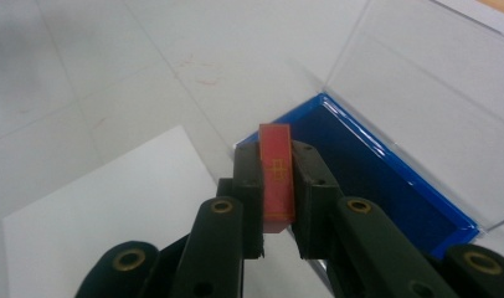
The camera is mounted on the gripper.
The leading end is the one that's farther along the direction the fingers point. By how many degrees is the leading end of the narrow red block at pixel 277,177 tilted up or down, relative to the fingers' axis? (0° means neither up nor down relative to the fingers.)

up by 45°

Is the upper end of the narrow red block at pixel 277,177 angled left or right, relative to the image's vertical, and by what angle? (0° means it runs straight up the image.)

left by 4°

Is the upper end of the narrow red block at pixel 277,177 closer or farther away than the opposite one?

farther away

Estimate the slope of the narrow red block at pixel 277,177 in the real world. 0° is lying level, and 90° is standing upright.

3°

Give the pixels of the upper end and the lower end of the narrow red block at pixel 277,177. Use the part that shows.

273,124 and 280,232

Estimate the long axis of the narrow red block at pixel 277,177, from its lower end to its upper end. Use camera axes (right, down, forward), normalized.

[-0.02, -0.89, 0.46]

